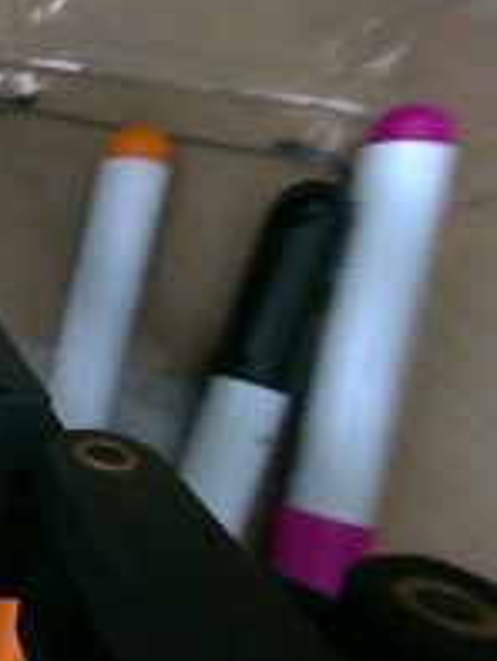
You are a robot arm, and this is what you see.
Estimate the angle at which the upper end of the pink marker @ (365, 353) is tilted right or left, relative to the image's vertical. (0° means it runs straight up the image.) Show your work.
Ends: upper (420, 105); lower (314, 591)
Result: Right by 12°.
